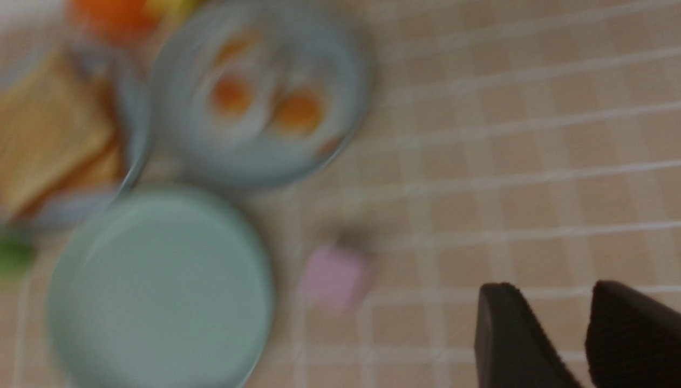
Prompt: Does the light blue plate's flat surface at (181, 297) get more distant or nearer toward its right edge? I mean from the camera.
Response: Nearer

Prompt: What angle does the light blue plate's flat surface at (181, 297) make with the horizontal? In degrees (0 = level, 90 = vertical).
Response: 1 degree

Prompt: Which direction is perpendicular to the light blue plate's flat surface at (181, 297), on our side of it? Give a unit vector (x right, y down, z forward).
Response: [-0.28, -0.21, -0.94]

